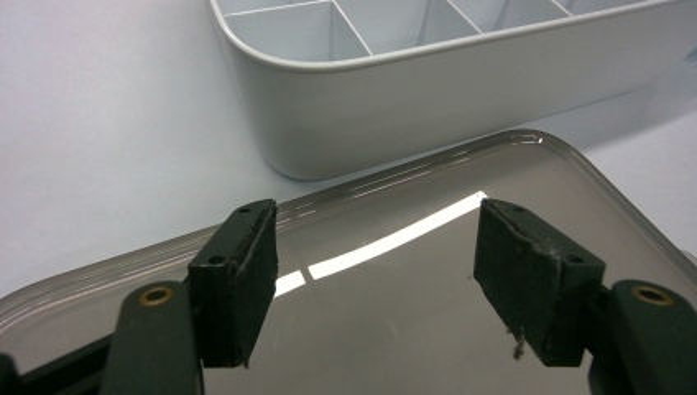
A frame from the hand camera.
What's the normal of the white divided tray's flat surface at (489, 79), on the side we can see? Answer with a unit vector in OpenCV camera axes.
x=0.37, y=0.84, z=-0.39

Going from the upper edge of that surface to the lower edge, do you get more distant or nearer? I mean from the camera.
More distant.

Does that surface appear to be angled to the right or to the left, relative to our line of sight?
To the right.

